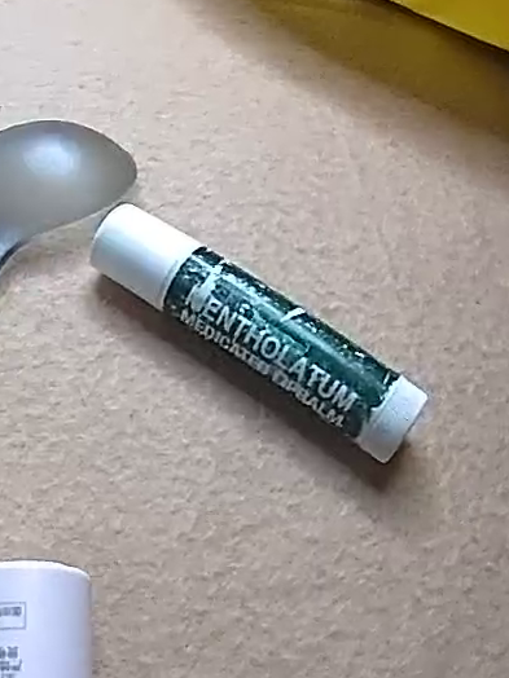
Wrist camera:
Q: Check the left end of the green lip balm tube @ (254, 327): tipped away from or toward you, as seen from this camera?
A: Away.
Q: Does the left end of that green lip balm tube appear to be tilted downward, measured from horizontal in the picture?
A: No.
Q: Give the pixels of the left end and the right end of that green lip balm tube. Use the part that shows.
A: (91, 229) and (410, 436)
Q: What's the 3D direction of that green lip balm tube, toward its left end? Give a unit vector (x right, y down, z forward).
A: [-0.83, -0.53, 0.16]
